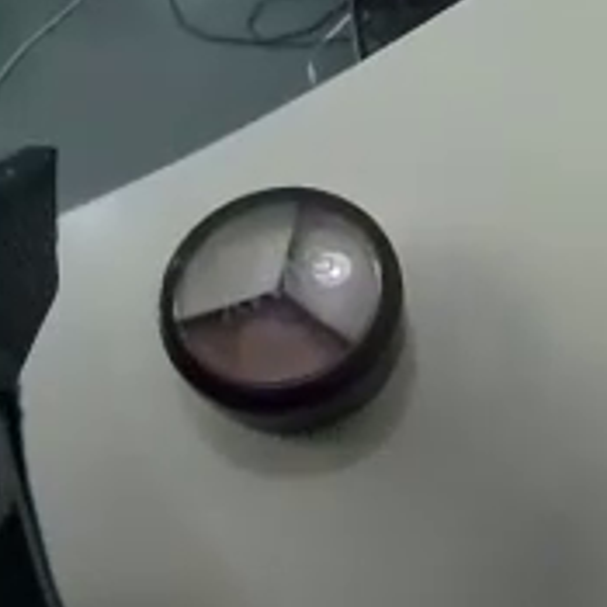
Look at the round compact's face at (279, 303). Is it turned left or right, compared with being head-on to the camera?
left

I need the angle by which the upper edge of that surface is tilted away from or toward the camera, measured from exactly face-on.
21° away

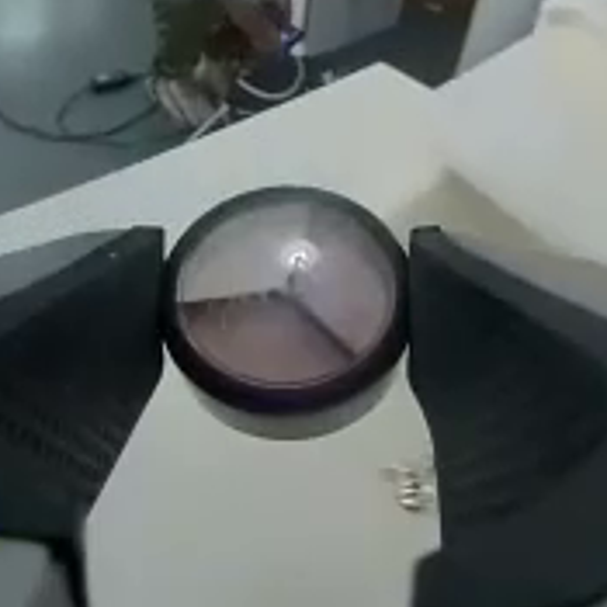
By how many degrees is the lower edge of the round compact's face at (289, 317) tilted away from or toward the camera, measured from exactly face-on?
2° away

